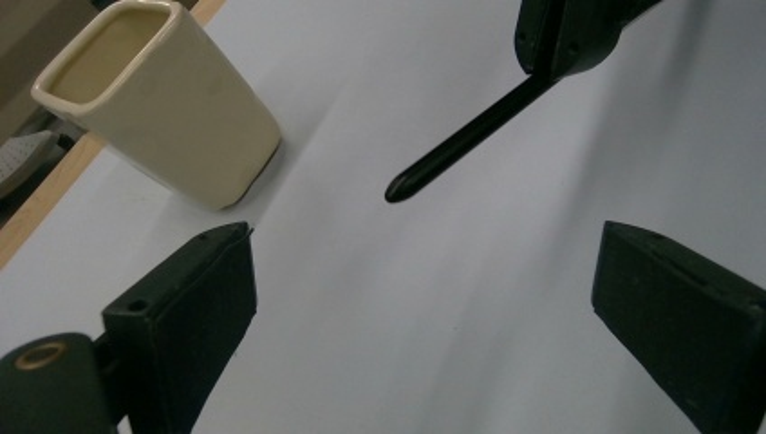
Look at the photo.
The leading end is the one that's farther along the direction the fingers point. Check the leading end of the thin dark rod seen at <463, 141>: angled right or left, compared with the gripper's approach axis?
right

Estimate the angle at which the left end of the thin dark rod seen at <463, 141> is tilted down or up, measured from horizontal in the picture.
38 degrees down

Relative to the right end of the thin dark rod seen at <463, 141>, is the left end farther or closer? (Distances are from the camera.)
closer

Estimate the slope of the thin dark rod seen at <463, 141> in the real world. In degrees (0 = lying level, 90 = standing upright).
12 degrees

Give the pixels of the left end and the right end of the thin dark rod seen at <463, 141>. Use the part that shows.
<387, 200> and <548, 75>

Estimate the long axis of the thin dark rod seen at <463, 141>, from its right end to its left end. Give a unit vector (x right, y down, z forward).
(-0.75, 0.59, -0.29)

